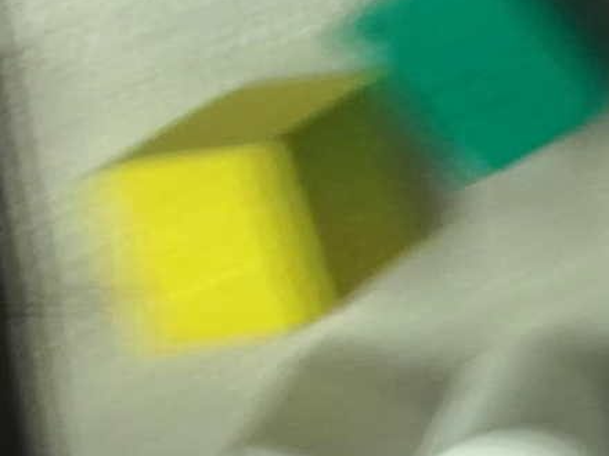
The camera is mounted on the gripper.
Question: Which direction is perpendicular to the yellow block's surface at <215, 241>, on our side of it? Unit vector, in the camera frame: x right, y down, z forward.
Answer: (-0.29, 0.45, -0.85)

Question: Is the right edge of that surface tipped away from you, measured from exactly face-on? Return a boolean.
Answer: false

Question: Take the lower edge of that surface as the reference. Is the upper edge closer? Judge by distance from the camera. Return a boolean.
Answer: true

